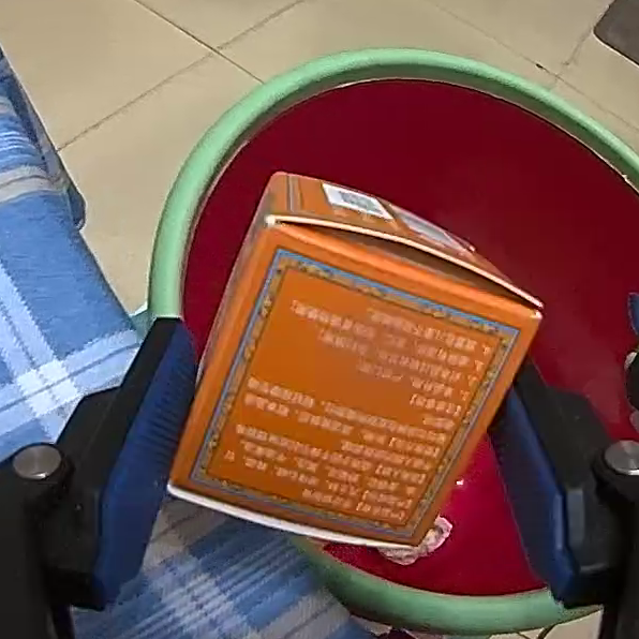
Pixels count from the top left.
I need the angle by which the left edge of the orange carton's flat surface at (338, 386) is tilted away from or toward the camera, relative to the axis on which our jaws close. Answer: Toward the camera by 2°.
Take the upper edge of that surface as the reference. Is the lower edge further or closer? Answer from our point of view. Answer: Further.
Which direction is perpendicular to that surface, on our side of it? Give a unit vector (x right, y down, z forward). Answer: (0.02, 0.36, -0.93)
